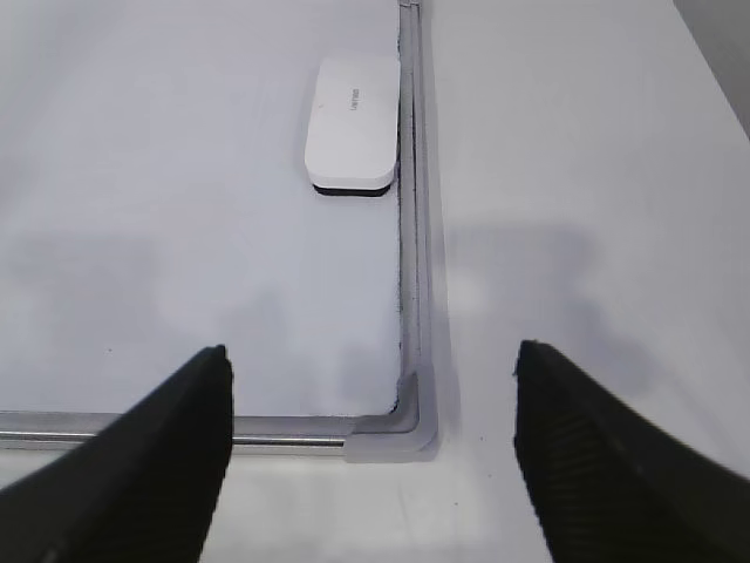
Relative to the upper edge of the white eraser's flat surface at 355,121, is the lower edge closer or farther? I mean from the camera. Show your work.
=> Normal (right, down, forward): (0.00, -0.53, -0.85)
Result: closer
